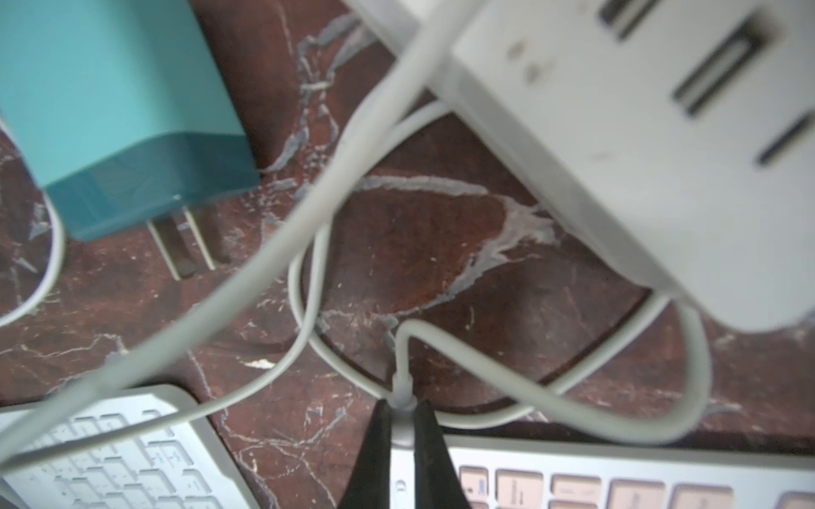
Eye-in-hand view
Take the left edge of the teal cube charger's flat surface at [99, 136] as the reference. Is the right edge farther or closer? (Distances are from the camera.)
closer
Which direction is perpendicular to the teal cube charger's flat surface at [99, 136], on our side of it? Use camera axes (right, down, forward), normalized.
[-0.13, 0.32, -0.94]
